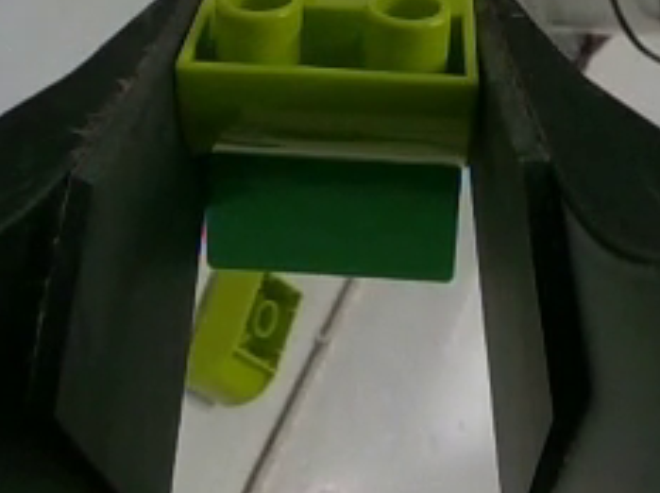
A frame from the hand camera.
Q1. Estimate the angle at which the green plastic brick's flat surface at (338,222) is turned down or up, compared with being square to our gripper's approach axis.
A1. 24 degrees up.

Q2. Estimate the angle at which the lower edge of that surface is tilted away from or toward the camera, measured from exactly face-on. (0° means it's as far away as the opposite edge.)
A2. 44 degrees away.

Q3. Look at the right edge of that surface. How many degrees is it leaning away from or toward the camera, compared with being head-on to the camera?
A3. 8 degrees toward.

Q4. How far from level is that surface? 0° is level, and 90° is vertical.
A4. 66 degrees.

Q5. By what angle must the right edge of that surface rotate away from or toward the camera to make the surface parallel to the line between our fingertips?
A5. Turn it 4 degrees away from the camera.

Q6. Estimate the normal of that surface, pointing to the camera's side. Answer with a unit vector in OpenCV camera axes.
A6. x=-0.10, y=0.70, z=-0.71

